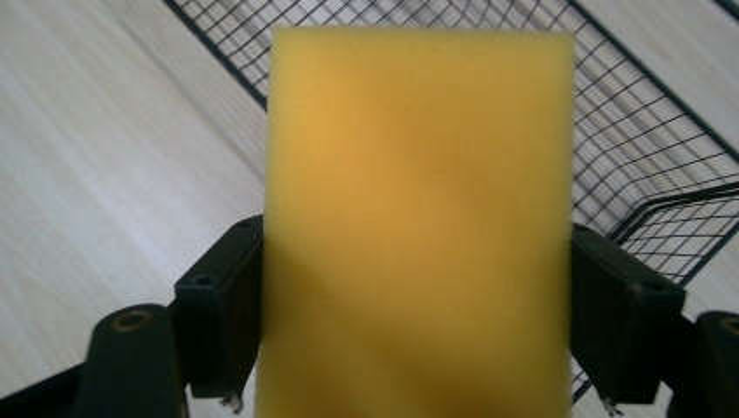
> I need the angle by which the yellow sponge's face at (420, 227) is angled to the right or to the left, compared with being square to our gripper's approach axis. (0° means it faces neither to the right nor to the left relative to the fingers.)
0 degrees
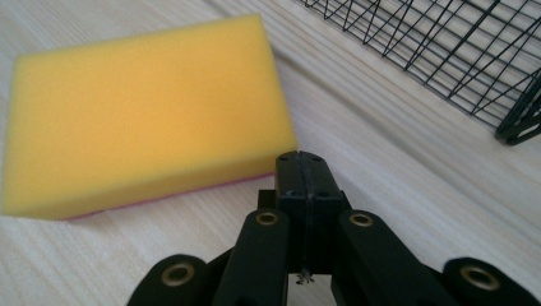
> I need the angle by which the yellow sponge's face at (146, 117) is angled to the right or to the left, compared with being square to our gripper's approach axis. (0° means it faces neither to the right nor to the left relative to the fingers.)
1 degree left
